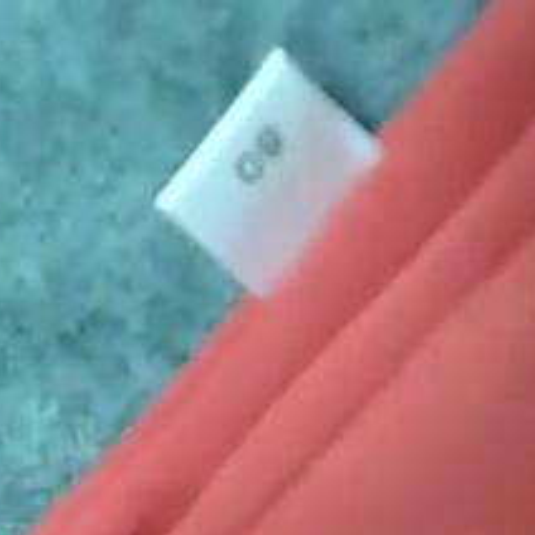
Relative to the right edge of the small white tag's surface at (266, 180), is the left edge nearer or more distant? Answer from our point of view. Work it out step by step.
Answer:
Normal (right, down, forward): (0.23, 0.23, -0.95)
Result: nearer
